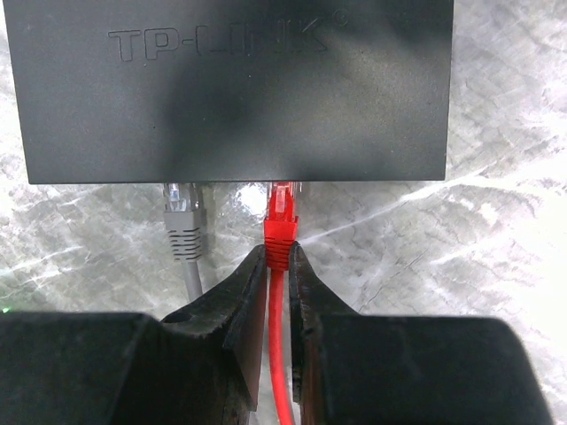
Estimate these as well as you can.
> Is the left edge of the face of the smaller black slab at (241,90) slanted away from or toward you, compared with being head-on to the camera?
Away.
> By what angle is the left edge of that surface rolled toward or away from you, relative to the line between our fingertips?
Away by 5°.
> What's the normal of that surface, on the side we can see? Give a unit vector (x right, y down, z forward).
x=-0.13, y=0.17, z=-0.98
